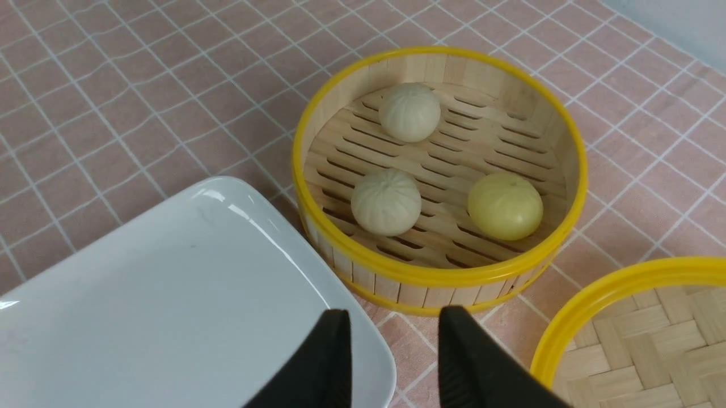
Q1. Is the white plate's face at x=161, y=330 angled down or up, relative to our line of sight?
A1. Up.

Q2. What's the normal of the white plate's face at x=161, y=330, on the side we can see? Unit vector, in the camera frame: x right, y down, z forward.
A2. x=0.00, y=-0.54, z=-0.84

